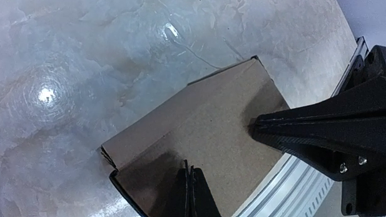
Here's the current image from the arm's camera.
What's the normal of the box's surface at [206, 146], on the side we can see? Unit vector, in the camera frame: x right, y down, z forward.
[0.40, -0.17, -0.90]
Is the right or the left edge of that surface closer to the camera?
Left.
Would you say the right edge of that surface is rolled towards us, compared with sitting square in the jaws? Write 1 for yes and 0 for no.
0
